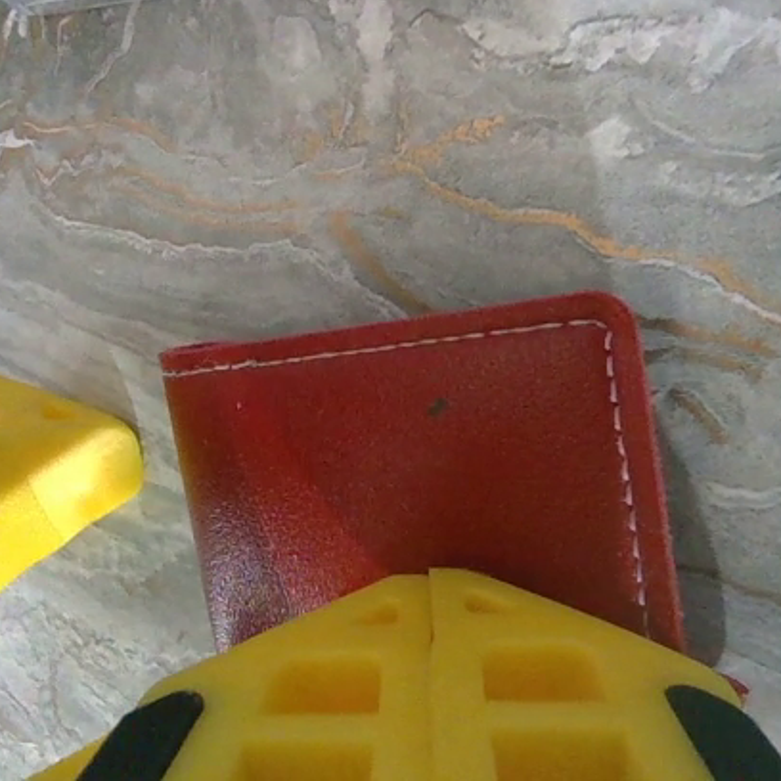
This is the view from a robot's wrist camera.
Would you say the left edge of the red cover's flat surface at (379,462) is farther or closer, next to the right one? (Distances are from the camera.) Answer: Farther.
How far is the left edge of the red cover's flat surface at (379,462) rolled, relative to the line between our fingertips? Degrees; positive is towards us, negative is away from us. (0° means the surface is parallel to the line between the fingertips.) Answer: -30
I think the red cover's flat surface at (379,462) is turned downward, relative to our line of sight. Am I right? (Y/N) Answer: Y
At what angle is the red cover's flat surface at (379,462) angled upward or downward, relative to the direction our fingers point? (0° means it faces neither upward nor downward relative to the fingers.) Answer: 18° up.
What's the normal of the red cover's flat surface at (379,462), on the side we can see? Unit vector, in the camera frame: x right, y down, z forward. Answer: [-0.54, 0.19, -0.82]
